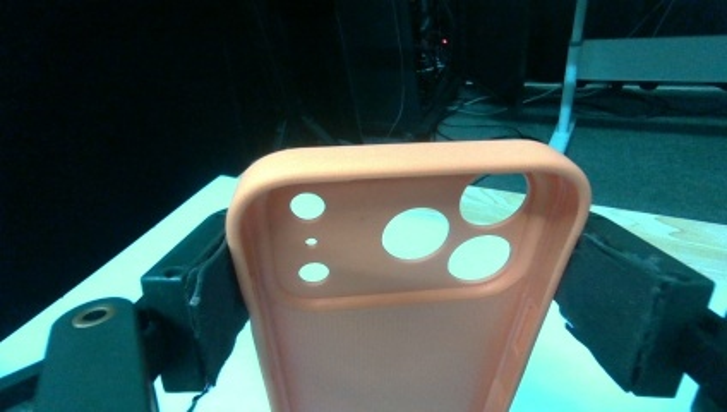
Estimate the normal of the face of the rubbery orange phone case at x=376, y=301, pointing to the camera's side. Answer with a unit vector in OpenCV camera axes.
x=0.06, y=0.42, z=-0.90
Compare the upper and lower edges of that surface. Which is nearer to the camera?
The upper edge
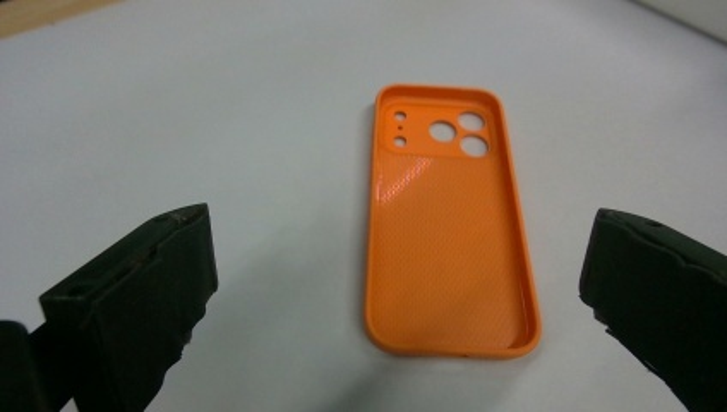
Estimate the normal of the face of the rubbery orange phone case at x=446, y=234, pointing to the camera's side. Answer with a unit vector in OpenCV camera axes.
x=0.04, y=-0.52, z=-0.85
